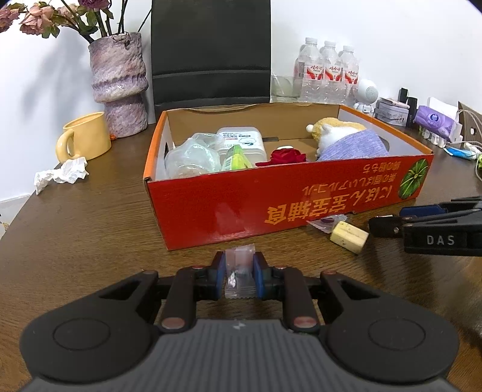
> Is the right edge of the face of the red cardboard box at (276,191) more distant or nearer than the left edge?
more distant
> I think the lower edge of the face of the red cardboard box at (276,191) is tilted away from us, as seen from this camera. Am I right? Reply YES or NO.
YES
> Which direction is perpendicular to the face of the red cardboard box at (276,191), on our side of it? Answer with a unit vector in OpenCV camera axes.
x=0.24, y=0.59, z=-0.77
